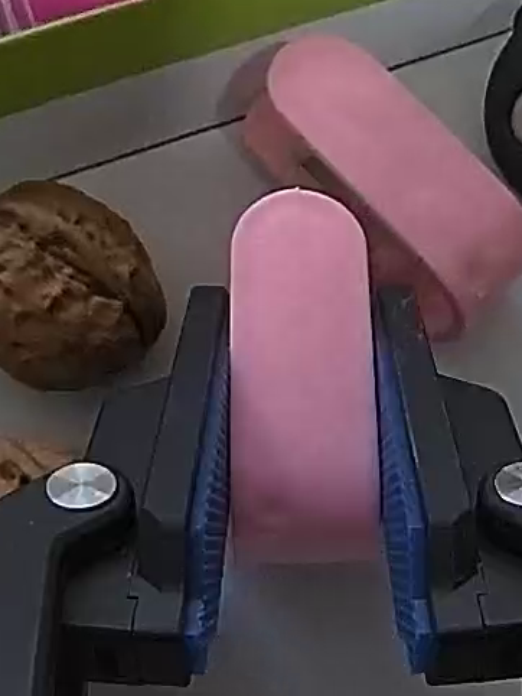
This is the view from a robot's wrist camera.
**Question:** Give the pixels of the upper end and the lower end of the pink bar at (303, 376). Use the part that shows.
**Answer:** (292, 188) and (315, 563)

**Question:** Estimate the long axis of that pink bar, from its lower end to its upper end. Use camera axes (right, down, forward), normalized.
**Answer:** [-0.04, -0.98, 0.20]

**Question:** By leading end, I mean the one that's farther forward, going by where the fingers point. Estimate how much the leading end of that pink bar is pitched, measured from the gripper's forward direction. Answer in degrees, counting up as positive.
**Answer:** 47

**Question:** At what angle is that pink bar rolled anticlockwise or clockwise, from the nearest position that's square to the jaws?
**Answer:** 4 deg anticlockwise

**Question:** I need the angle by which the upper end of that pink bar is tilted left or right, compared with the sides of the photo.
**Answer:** 3 deg left

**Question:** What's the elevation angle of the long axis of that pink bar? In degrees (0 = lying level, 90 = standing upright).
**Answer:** 9 deg

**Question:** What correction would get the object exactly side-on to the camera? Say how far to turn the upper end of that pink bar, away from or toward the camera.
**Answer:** turn it 10 deg toward the camera

